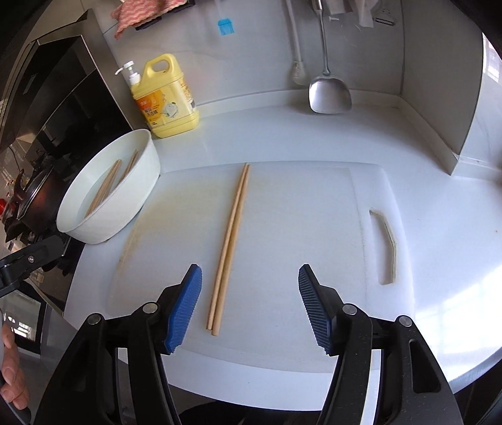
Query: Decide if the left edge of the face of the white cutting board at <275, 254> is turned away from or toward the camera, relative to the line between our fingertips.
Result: away from the camera
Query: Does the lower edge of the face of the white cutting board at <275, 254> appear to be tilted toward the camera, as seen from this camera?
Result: yes
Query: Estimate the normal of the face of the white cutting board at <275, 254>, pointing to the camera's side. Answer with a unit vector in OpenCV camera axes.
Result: (-0.21, -0.59, -0.78)
